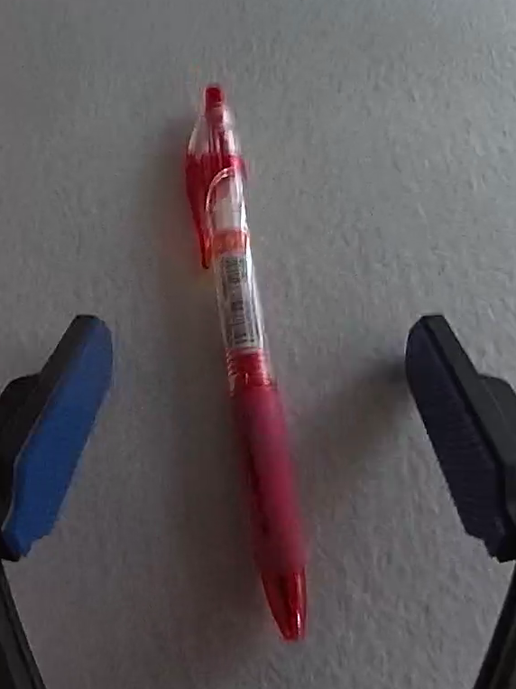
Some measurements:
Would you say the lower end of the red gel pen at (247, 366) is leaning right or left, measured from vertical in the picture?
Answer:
right
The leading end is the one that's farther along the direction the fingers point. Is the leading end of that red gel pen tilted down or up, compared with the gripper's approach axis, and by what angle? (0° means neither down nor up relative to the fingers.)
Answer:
42 degrees up
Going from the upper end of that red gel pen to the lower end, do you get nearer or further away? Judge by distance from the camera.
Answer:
nearer
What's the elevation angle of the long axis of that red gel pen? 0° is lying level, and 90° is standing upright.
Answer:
1 degree
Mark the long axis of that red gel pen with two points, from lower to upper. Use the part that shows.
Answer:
(301, 639) and (200, 87)
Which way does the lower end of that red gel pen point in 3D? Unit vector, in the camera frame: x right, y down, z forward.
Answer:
(0.18, 0.95, -0.27)
